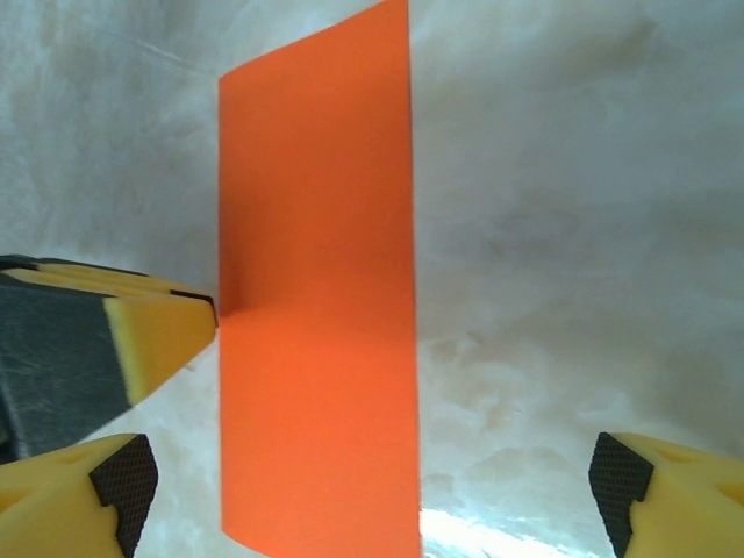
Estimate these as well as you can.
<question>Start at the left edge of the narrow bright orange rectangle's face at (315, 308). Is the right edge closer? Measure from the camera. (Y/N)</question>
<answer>Y</answer>
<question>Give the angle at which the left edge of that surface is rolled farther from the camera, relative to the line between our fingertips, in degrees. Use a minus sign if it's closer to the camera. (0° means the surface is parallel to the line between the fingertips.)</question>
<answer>37</answer>
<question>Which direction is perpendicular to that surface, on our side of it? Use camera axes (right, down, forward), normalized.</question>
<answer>x=-0.60, y=-0.02, z=-0.80</answer>
